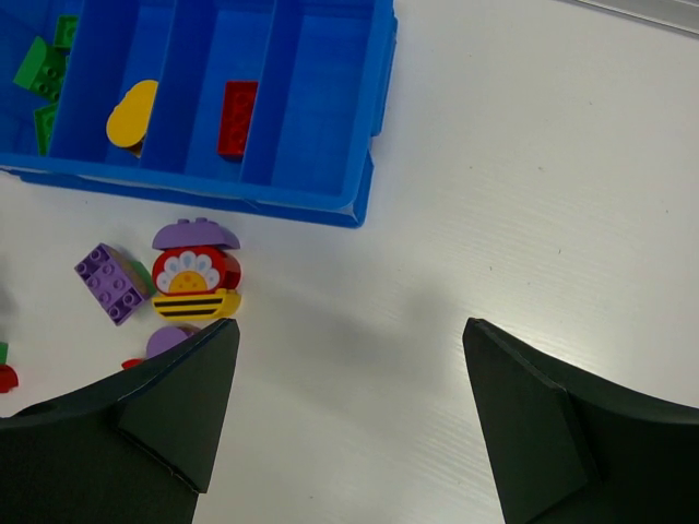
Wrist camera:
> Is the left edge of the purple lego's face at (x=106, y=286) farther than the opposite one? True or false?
True.
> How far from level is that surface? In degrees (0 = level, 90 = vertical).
0 deg.
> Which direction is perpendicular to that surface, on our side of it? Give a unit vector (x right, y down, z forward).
(-0.16, -0.13, -0.98)
